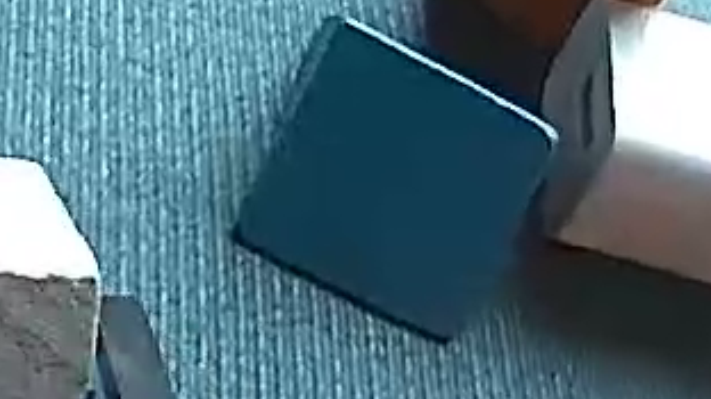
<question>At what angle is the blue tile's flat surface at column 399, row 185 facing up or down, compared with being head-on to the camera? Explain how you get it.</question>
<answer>Normal (right, down, forward): x=0.11, y=0.16, z=-0.98
Result: Down by 9 deg.</answer>
